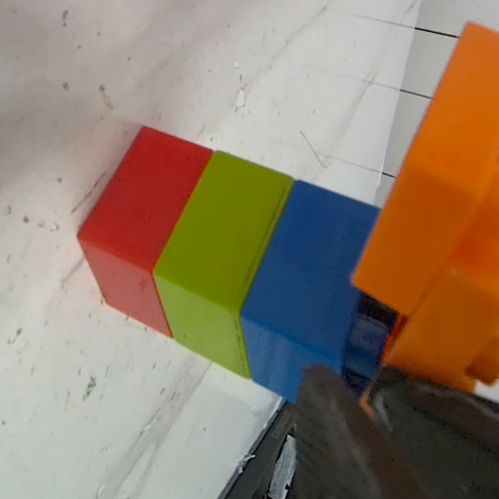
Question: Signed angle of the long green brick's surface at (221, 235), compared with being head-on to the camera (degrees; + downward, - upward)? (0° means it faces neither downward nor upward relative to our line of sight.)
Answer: -28

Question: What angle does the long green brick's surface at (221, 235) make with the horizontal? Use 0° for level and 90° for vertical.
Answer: 88 degrees

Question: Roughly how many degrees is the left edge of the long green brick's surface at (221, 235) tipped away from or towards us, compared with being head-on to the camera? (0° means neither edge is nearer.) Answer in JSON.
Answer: {"direction": "away", "degrees": 3}

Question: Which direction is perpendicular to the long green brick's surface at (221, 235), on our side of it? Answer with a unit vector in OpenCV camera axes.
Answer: (-0.02, -0.46, -0.89)

